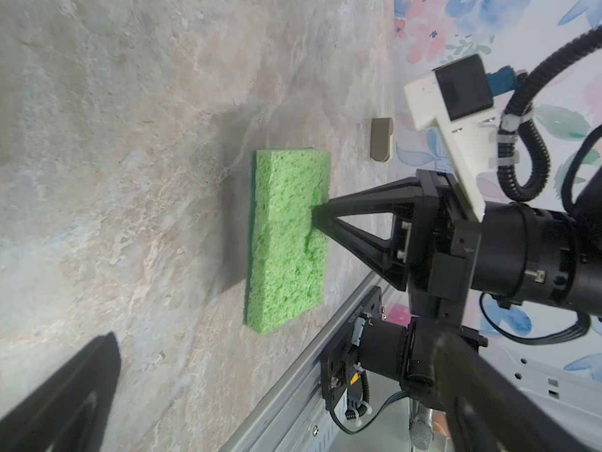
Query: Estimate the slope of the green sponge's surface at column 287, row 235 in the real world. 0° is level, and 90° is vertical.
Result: 11°
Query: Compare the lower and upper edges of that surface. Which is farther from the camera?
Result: The lower edge
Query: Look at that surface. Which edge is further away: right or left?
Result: The right edge
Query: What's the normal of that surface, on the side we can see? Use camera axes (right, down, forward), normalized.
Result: x=0.76, y=0.21, z=-0.62
